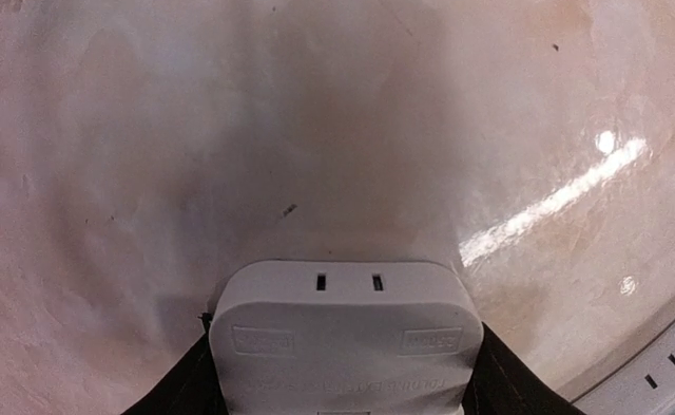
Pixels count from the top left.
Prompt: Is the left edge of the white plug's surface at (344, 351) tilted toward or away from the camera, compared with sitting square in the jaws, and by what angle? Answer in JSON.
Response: {"direction": "toward", "degrees": 1}

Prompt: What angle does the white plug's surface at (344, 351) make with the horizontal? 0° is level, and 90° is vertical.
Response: 6°

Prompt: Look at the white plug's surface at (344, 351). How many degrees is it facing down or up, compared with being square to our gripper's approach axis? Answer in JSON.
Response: {"direction": "up", "degrees": 16}

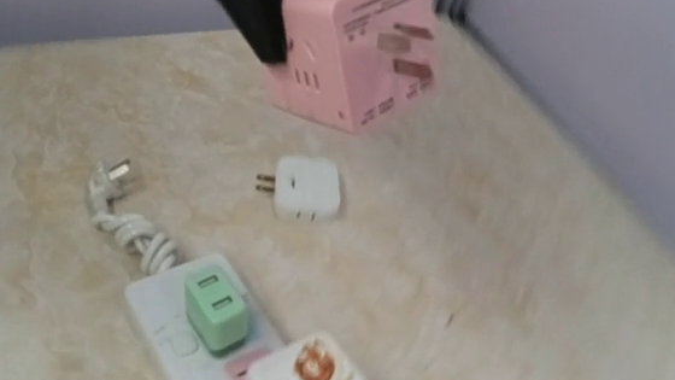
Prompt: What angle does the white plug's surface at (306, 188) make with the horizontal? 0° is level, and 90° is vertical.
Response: 2°

